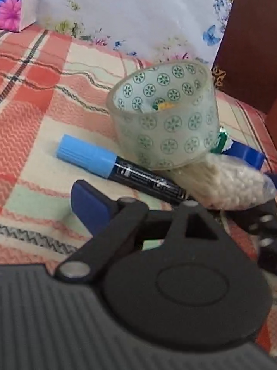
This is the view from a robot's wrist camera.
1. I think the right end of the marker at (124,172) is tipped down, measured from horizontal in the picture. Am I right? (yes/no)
yes
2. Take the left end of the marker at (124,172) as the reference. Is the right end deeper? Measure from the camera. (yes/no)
yes
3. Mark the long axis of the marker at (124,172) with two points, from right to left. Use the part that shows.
(187,200) and (59,143)
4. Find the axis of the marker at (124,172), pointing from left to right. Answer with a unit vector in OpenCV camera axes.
(0.88, 0.39, 0.27)
